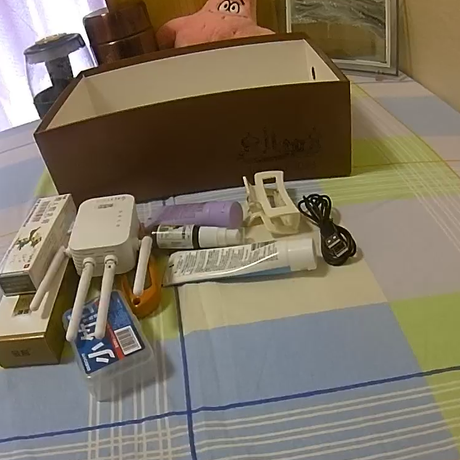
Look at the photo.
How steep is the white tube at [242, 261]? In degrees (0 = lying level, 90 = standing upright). 12 degrees
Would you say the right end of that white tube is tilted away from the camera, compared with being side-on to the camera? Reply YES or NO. NO
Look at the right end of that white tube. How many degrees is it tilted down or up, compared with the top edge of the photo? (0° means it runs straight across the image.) up by 9 degrees
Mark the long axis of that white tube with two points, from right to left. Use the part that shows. [321, 250] and [164, 274]
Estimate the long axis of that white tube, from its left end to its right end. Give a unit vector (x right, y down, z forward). (0.94, -0.18, -0.31)
